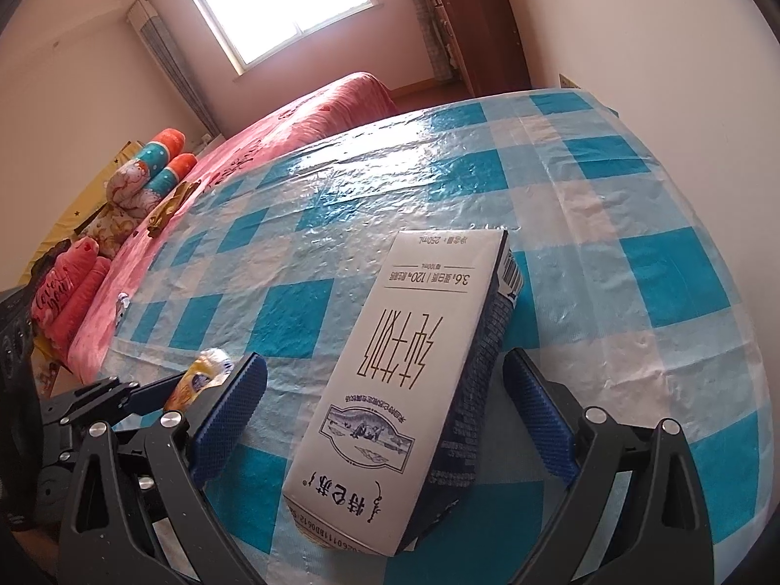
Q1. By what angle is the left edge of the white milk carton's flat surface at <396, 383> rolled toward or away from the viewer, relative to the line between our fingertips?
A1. 30° away from the viewer

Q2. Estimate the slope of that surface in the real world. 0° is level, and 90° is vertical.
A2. 9°

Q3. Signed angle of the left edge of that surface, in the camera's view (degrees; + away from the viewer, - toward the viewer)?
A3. 30

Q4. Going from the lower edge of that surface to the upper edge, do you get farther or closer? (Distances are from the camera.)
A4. Farther

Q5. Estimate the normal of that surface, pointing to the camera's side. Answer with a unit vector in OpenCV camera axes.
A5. (-0.49, -0.51, -0.70)

